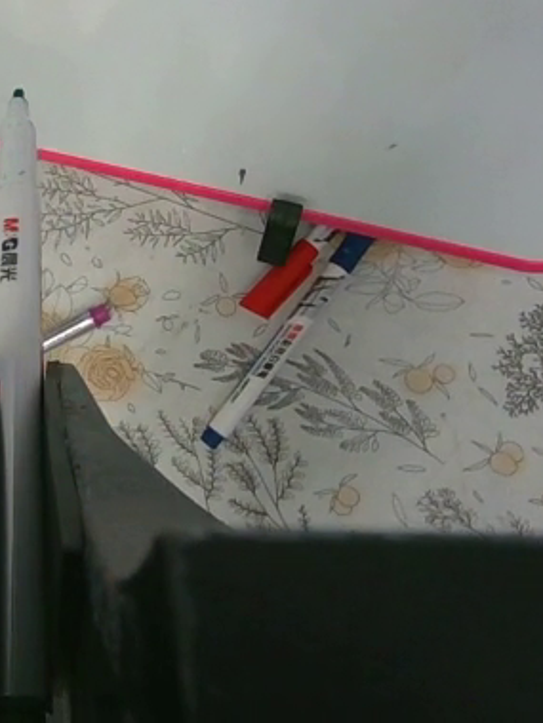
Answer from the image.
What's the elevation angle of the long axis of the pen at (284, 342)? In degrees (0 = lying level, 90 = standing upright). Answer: 0°
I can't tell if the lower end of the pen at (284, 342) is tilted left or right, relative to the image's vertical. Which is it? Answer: left
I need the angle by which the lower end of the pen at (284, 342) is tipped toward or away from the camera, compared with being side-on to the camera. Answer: toward by 5°
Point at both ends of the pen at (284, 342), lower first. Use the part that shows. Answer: (206, 446) and (363, 234)
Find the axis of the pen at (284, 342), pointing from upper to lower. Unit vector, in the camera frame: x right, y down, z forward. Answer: [-0.58, 0.81, -0.07]
